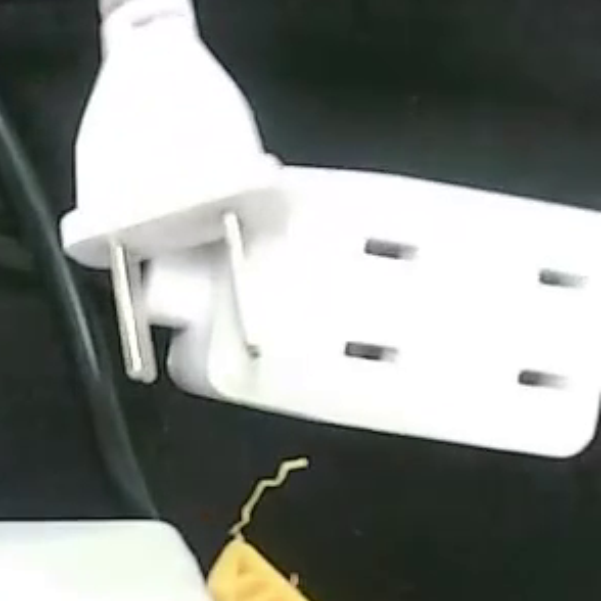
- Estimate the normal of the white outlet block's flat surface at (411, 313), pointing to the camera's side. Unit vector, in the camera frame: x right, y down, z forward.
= (0.45, 0.04, -0.89)
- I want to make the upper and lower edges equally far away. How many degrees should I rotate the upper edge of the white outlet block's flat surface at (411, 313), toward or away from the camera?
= Turn it away from the camera by 4°
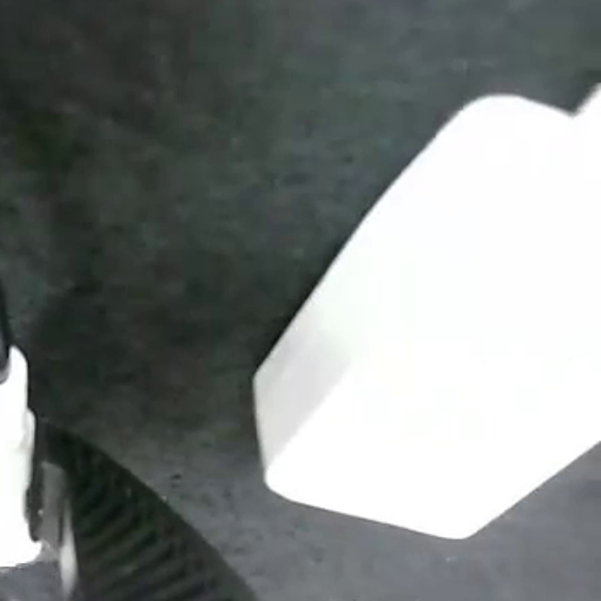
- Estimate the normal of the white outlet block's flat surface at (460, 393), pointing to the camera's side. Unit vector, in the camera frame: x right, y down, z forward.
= (0.09, 0.67, -0.74)
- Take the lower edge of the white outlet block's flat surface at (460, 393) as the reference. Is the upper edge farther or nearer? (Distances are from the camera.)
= Nearer
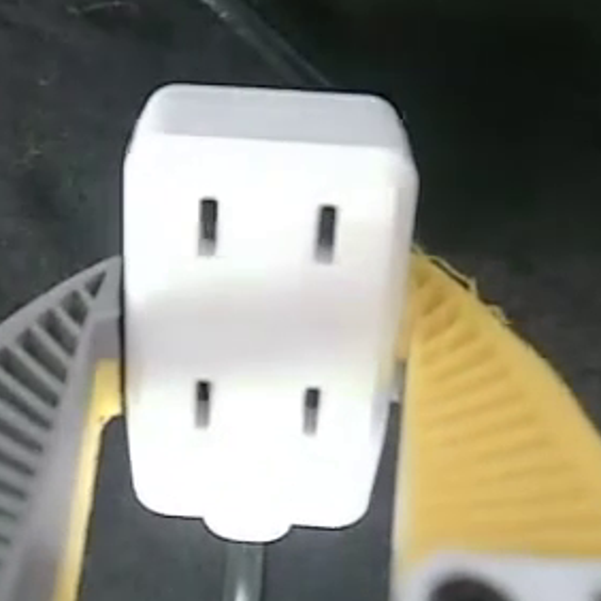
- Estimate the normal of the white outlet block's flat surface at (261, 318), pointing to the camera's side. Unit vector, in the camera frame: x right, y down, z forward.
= (-0.04, 0.49, -0.87)
